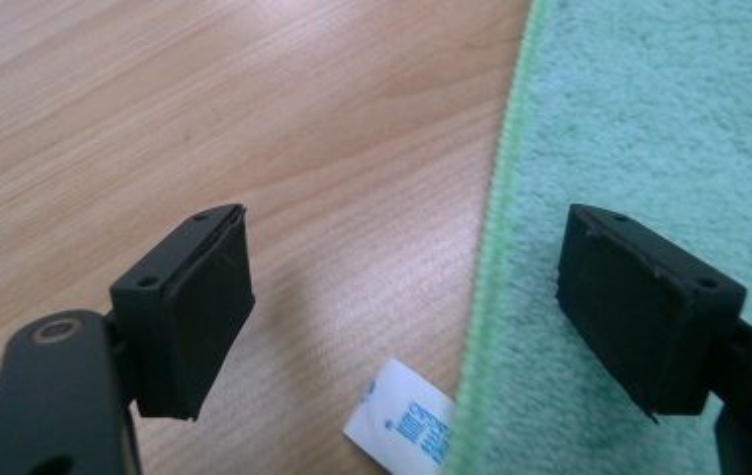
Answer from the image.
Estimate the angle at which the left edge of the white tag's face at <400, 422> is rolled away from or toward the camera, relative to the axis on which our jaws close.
Away from the camera by 7°
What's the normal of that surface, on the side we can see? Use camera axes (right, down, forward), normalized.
[-0.12, -0.34, -0.93]
